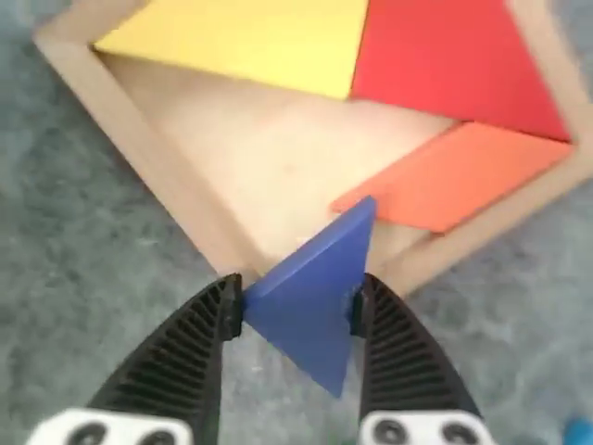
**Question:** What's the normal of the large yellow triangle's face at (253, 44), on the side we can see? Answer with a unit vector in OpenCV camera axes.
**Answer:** (0.06, 0.23, -0.97)

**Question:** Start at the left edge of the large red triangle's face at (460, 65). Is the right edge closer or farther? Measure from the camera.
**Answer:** Farther

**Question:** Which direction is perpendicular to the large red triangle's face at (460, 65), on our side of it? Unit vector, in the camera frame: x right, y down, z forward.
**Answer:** (0.07, 0.24, -0.97)

